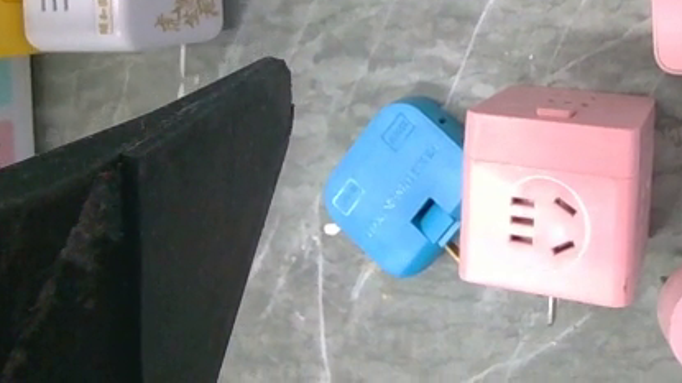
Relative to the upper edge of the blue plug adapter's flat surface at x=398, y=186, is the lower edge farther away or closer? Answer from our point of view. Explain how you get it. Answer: Normal (right, down, forward): [-0.48, 0.28, -0.83]
Result: Farther away.
